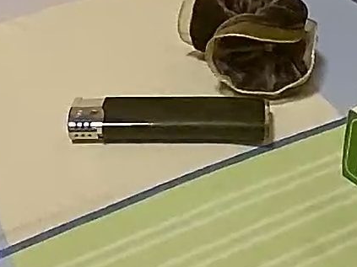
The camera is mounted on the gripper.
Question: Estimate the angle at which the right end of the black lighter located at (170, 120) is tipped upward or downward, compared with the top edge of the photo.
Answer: 0°.

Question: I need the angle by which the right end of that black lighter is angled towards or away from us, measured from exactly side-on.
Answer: Towards us by 5°.

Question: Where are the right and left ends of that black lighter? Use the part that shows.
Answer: (273, 121) and (67, 122)

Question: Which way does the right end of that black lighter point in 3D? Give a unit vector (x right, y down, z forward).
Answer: [1.00, 0.00, -0.08]

